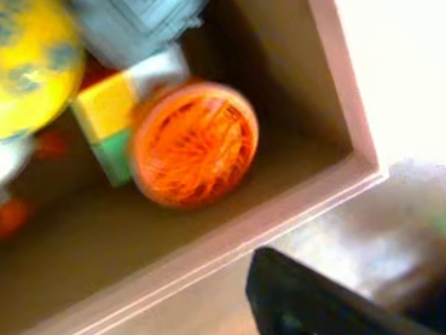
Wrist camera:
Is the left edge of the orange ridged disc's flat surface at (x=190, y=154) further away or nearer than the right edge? Nearer
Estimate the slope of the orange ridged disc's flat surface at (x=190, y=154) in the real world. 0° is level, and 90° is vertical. 15°
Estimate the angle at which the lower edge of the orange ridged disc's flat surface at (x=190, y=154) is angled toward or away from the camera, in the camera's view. Away by 9°
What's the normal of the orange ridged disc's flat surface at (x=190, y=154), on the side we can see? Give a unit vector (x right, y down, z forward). [0.36, 0.18, -0.91]
